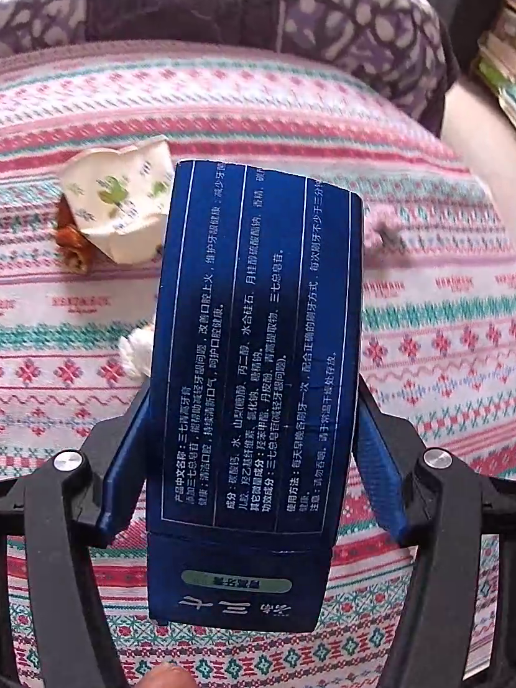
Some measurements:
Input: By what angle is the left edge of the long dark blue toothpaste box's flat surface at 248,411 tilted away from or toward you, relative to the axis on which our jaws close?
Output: 2° toward
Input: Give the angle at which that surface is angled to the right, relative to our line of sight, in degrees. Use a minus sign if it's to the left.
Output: 3
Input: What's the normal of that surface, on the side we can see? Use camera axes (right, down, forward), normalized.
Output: x=0.07, y=-0.02, z=-1.00
